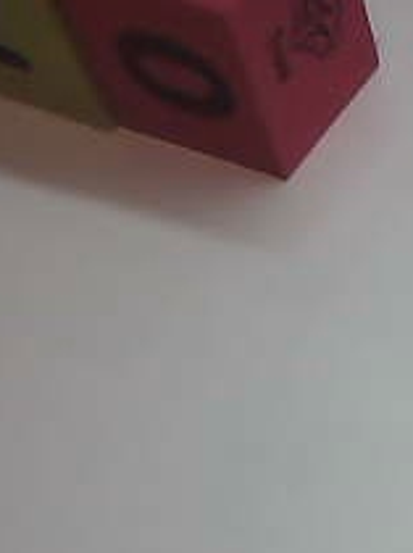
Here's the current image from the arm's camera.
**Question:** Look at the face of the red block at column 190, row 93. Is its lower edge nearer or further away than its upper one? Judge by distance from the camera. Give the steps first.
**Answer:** Normal (right, down, forward): [-0.50, 0.72, -0.47]
Result: Further away.

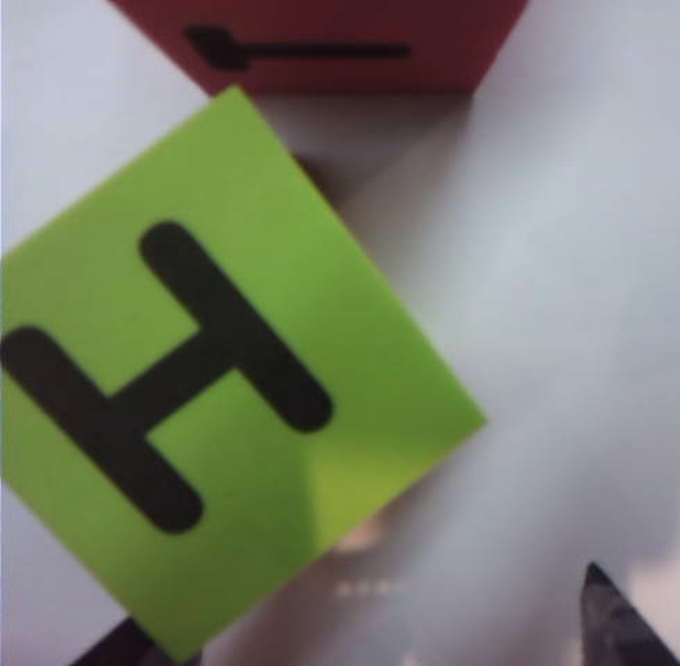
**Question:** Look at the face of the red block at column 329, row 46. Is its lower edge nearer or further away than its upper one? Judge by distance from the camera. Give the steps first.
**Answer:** Normal (right, down, forward): [0.07, 0.99, 0.13]
Result: Further away.

